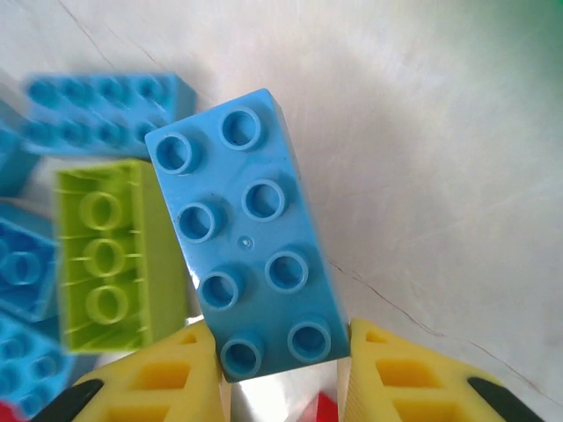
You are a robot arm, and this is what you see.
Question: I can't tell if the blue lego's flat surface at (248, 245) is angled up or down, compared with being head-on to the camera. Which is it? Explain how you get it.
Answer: Normal (right, down, forward): [-0.13, 0.08, -0.99]
Result: down

